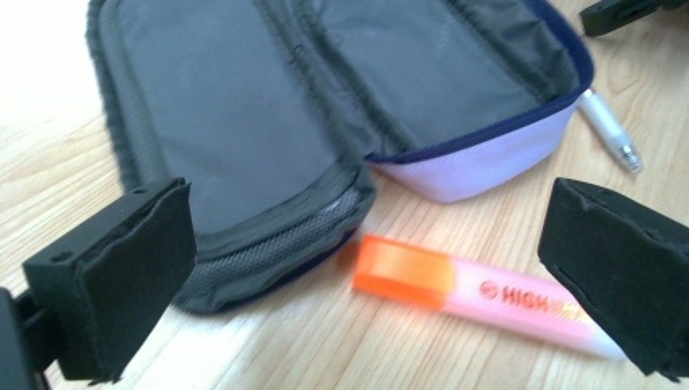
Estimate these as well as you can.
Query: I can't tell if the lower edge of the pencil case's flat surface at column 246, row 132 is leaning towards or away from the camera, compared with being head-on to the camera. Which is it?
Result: Towards.
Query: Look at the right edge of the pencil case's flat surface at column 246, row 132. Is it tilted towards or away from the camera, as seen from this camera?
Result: Towards.
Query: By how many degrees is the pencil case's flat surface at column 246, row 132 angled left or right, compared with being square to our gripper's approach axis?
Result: 7° left.
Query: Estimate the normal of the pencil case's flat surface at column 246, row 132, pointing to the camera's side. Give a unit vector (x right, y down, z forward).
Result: [-0.10, -0.36, -0.93]
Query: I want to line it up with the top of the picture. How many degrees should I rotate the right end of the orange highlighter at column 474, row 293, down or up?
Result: Turn it 16° up.
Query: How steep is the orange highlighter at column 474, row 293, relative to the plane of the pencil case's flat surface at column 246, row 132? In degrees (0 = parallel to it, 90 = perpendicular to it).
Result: 8°.
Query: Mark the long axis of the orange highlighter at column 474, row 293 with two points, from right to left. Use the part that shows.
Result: column 627, row 337 and column 357, row 259
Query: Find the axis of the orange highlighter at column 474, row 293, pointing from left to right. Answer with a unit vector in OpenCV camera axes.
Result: [0.96, 0.27, -0.05]
